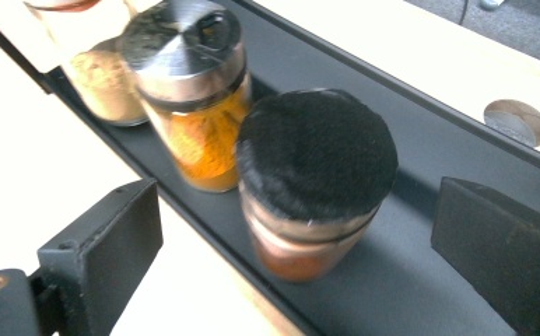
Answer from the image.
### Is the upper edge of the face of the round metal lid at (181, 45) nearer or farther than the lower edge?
farther

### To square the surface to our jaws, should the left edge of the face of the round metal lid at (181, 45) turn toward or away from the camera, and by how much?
turn it 1° toward the camera

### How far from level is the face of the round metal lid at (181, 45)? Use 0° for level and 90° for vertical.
7°

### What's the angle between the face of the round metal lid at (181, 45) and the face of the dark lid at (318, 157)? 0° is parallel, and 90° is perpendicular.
6°

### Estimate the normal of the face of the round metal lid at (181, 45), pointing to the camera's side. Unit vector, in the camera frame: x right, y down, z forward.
(0.00, -0.40, -0.92)

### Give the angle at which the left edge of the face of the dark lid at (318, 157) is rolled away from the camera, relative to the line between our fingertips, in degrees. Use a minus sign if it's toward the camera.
0

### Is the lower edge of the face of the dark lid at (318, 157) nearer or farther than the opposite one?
nearer

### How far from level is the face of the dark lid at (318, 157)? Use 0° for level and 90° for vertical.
2°

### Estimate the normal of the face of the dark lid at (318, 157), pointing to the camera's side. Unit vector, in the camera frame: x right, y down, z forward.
(0.01, -0.49, -0.87)

